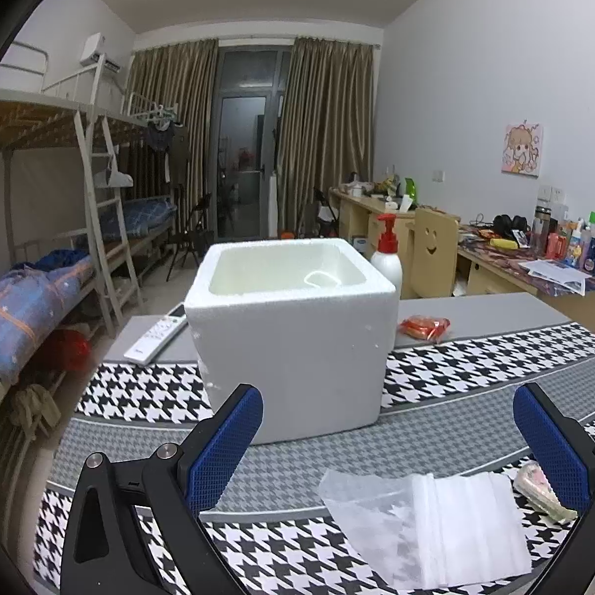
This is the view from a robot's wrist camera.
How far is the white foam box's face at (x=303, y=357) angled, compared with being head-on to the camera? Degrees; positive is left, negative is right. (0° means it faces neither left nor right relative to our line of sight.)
-12
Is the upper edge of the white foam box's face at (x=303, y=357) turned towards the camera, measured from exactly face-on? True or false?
true
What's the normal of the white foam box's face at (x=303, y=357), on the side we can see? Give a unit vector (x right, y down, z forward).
(0.14, 0.41, -0.90)
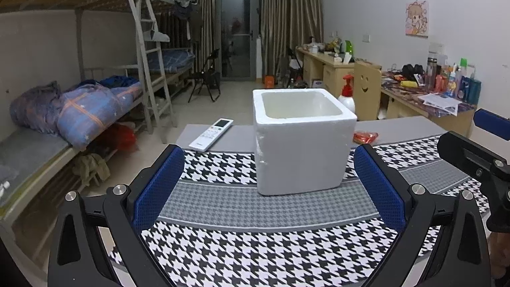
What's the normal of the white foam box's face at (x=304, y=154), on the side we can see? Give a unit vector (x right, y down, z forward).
(0.05, 0.52, -0.85)
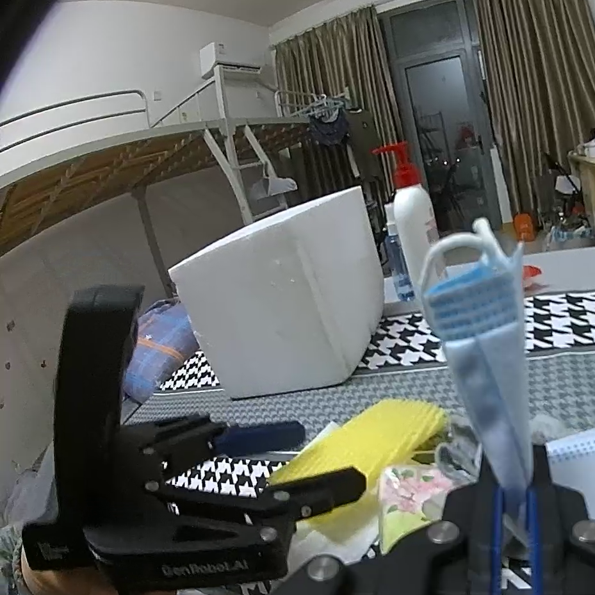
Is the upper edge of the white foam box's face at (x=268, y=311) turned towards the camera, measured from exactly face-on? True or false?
true
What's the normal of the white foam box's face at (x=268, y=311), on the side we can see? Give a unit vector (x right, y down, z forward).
(-0.44, 0.40, -0.81)
